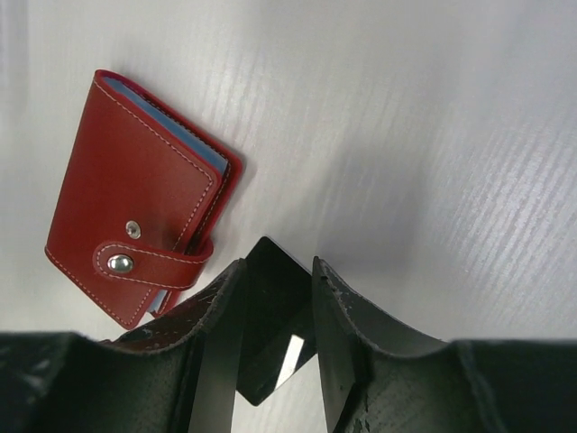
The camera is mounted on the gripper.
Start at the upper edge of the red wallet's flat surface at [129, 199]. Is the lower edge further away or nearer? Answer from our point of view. Further away.
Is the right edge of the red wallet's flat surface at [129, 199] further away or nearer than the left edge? Nearer.
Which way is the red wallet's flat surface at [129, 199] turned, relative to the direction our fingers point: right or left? Left.
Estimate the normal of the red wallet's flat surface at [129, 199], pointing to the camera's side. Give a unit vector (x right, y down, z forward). (-0.35, 0.26, -0.90)
